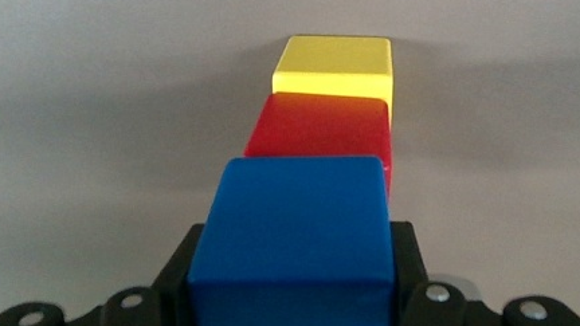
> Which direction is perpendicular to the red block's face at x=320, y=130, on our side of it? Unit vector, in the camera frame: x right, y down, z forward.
x=-0.01, y=-0.82, z=-0.57
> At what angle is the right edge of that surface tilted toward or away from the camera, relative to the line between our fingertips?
2 degrees away
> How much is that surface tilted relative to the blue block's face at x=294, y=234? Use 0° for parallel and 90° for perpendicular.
5 degrees
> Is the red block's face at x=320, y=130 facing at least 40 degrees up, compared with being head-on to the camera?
Yes
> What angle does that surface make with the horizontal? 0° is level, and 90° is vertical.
88 degrees
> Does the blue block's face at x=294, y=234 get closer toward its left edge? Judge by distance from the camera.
No
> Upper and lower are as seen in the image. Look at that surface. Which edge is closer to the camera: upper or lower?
Lower
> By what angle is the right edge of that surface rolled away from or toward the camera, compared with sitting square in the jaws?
3 degrees toward
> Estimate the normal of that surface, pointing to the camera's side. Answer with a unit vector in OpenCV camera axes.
x=-0.10, y=-0.81, z=-0.58
